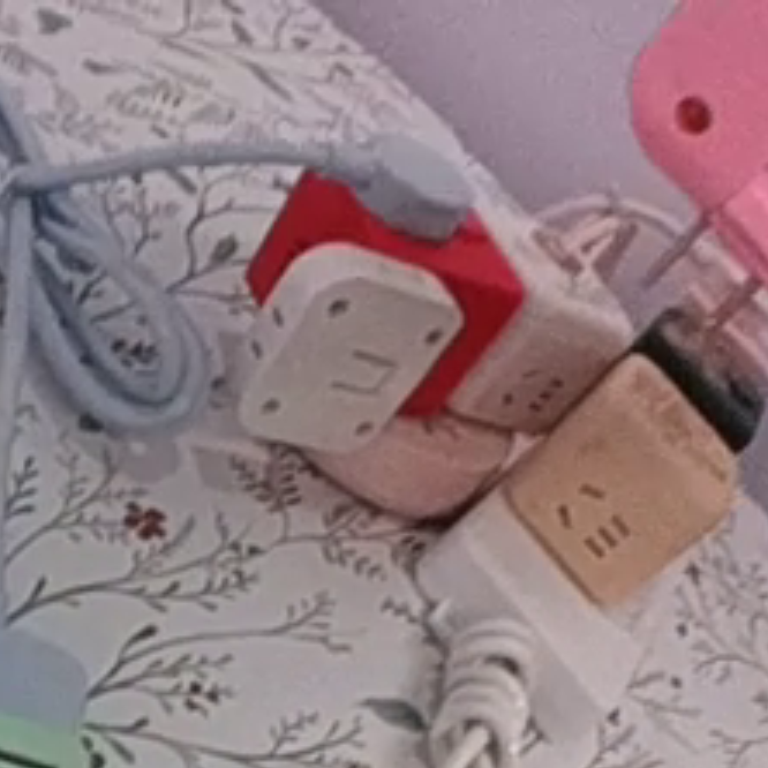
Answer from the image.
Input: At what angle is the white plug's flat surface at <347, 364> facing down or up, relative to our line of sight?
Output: down by 45°
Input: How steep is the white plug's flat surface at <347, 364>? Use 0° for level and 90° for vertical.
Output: 85°
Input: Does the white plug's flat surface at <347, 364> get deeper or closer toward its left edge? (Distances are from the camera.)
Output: closer
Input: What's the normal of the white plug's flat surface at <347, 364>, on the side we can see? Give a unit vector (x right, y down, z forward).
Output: x=0.36, y=0.67, z=-0.65
